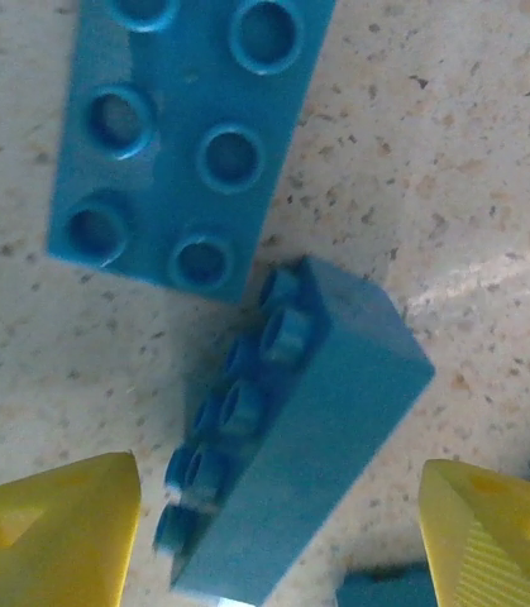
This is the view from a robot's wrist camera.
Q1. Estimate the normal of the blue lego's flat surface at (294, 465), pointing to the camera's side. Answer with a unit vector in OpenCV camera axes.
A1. x=0.06, y=0.42, z=-0.90

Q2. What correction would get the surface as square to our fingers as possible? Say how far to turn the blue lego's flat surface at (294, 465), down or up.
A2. turn it down by 2 degrees

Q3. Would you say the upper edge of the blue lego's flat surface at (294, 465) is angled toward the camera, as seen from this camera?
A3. yes

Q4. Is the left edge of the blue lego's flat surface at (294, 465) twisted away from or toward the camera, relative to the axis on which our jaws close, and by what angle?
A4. toward the camera by 5 degrees

